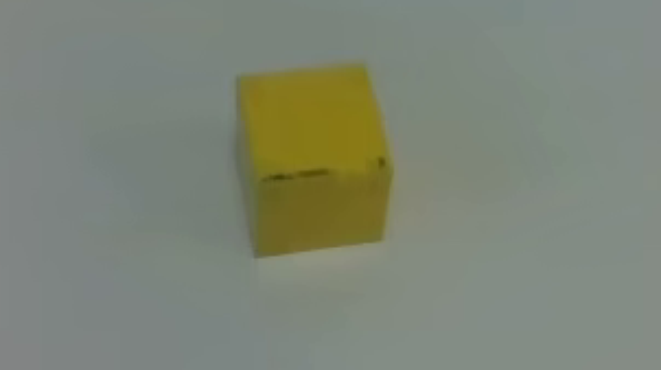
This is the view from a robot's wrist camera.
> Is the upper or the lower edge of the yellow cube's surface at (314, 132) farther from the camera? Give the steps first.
Normal (right, down, forward): (0.03, -0.52, -0.85)
Result: upper
